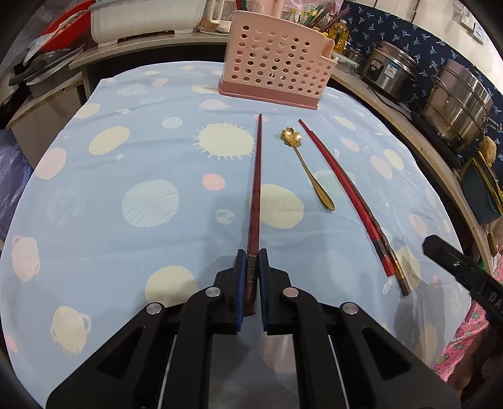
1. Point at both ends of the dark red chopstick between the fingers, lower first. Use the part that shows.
248,316 and 260,114
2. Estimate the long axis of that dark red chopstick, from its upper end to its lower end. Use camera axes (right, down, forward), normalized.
(-0.06, 0.78, -0.62)
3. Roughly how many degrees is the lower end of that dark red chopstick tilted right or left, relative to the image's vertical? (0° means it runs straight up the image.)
left by 3°
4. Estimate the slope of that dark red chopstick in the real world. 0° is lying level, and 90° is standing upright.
2°
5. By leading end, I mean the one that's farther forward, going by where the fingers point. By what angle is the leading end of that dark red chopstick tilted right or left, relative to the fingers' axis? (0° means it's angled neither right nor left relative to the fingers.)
right by 4°
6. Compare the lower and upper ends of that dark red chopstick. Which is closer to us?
lower
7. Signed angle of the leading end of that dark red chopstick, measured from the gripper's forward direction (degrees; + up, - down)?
36
